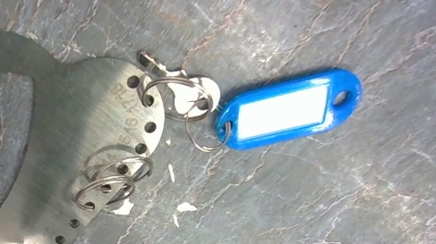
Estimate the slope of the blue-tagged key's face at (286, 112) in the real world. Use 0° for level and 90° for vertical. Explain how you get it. Normal (right, down, forward): [0.34, 0.32, -0.89]
Up: [0.33, 0.32, -0.89]
Result: 0°.
